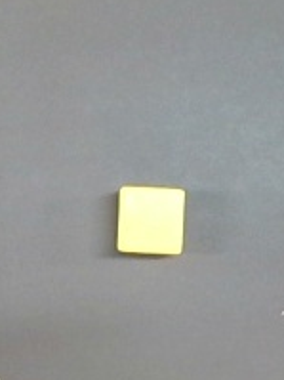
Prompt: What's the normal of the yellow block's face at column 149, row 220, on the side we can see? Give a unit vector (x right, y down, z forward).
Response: [-0.03, -0.09, -1.00]

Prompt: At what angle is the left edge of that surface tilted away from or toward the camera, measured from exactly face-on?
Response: away by 1°

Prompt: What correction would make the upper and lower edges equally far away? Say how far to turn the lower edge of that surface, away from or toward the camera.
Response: turn it away from the camera by 3°

